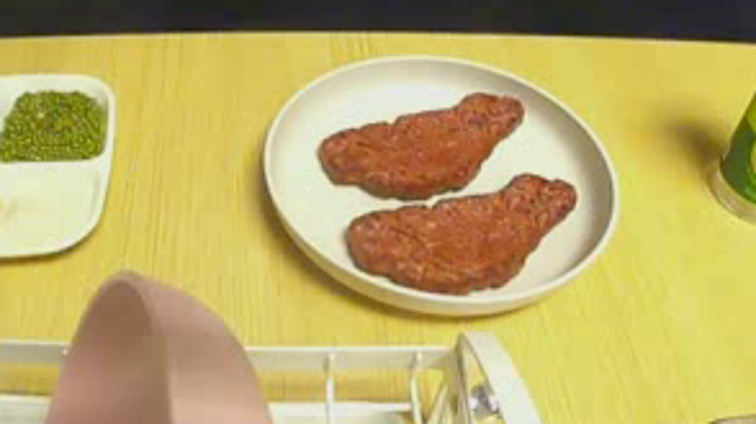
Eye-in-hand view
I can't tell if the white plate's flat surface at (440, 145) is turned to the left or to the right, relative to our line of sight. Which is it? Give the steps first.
Normal (right, down, forward): [0.08, -0.65, -0.76]
Result: right
